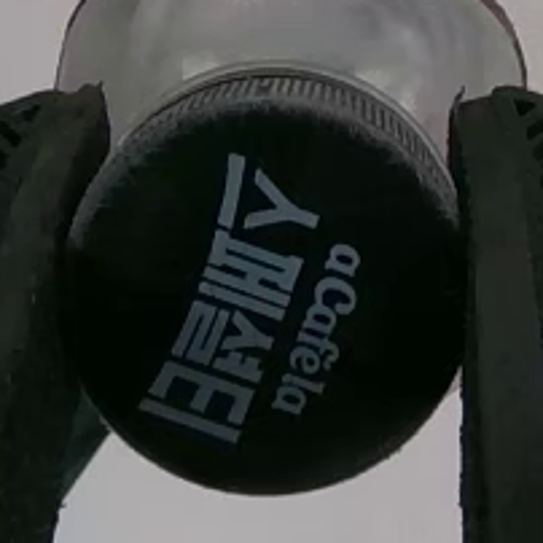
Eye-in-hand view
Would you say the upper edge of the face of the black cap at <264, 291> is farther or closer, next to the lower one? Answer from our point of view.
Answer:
Closer
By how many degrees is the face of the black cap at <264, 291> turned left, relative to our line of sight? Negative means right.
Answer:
5
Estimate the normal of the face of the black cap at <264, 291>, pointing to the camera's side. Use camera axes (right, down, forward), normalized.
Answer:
[-0.07, 0.32, -0.95]
